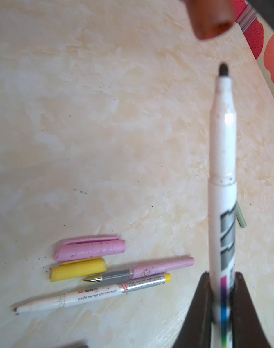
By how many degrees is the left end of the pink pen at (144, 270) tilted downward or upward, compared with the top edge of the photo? downward by 12°
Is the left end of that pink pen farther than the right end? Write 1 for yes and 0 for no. 0
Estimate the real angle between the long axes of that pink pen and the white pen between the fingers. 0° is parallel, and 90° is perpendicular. 71°
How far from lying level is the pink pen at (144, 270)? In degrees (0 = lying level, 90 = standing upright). 0°
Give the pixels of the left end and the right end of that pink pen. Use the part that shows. (82, 283) and (194, 259)
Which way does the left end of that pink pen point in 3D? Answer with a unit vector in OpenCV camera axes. x=-0.94, y=-0.11, z=-0.31
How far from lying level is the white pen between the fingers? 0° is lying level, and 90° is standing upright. 33°
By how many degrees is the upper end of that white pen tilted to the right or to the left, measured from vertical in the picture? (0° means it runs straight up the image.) 0°
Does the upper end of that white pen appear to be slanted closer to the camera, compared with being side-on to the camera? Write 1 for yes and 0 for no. 1
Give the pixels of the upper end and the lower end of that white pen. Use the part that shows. (223, 63) and (221, 347)
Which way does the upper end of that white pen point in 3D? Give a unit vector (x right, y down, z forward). x=-0.12, y=-0.94, z=-0.31
